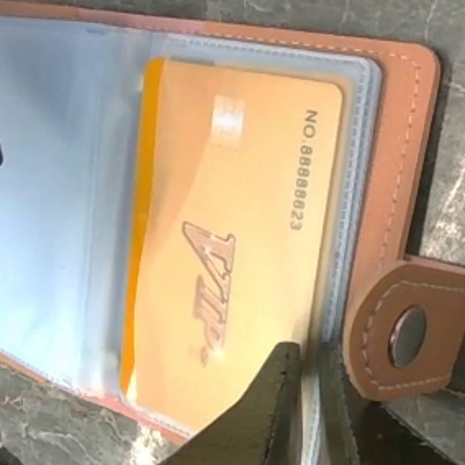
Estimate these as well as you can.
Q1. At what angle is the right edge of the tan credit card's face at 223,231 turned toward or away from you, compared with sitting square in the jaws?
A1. Toward by 33°.

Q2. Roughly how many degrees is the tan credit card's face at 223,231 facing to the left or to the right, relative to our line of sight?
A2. Left by 40°.

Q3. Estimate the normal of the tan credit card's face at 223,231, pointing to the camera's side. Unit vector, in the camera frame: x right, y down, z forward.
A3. (-0.64, 0.04, -0.77)

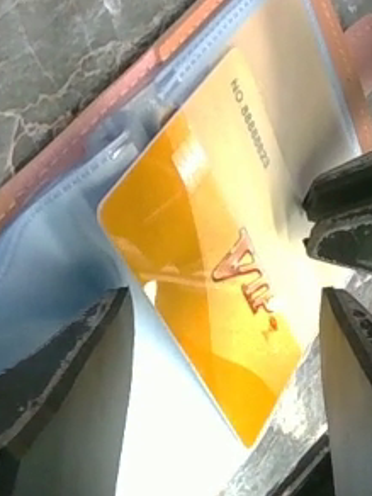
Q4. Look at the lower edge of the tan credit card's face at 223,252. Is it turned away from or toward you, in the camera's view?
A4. Away.

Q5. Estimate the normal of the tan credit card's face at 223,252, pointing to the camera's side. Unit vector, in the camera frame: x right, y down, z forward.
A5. (0.69, 0.18, -0.70)

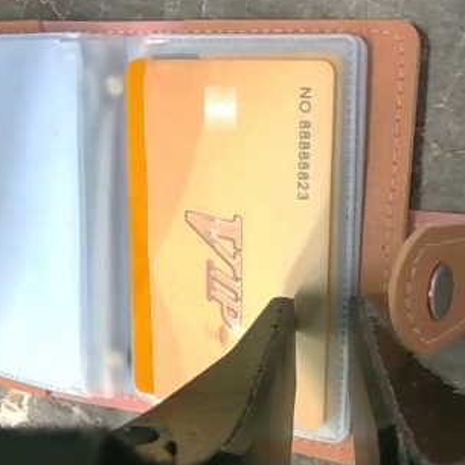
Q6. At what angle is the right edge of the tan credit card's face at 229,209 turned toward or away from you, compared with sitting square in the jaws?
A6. Toward by 20°.

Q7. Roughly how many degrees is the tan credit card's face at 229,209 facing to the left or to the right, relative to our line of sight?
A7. Left by 28°.

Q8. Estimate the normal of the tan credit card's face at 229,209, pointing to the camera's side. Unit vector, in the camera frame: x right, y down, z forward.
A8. (-0.47, 0.13, -0.87)

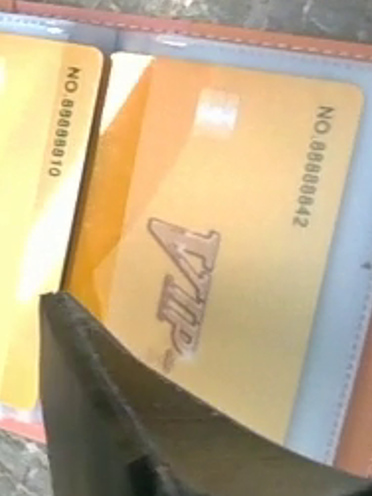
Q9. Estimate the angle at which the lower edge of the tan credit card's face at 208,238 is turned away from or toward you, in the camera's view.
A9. Away by 5°.

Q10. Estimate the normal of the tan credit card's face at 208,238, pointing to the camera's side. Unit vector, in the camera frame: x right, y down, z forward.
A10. (-0.20, 0.10, -0.98)

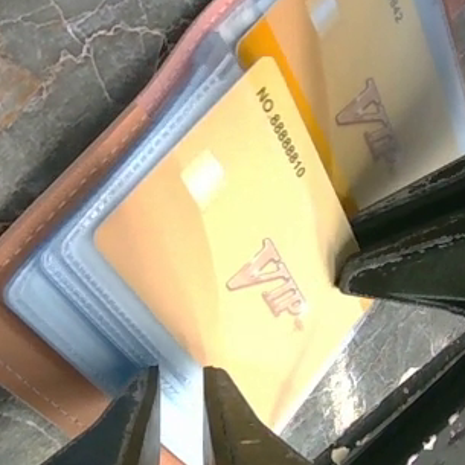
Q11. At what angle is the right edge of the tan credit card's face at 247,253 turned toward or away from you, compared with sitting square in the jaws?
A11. Away by 36°.

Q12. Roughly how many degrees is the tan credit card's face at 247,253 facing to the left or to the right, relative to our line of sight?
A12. Right by 43°.

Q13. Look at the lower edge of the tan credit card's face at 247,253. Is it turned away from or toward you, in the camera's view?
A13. Away.

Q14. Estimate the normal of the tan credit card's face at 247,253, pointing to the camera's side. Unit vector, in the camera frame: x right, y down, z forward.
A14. (0.65, 0.20, -0.74)

